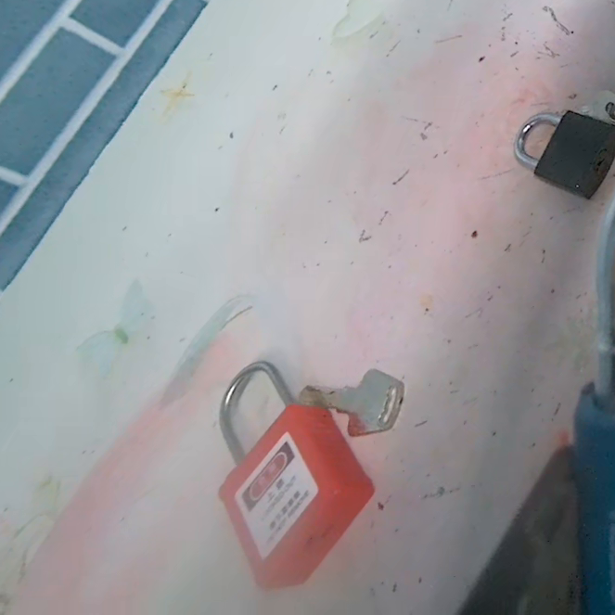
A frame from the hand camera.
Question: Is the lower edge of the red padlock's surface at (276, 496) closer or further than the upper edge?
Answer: closer

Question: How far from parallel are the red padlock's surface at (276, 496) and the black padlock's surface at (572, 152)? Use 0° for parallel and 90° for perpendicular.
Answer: 1 deg

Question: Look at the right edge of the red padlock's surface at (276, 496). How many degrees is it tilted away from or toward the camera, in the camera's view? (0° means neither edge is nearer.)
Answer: toward by 47 deg

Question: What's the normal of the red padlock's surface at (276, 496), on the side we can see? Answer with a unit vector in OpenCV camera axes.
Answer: x=-0.71, y=-0.28, z=-0.64

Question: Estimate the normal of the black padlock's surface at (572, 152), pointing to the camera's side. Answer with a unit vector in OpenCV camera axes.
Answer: x=-0.72, y=-0.29, z=-0.64

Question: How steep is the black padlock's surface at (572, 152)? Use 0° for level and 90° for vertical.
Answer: 1 deg

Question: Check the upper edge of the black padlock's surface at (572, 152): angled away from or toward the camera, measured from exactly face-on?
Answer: away

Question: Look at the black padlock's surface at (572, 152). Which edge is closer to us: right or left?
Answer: right

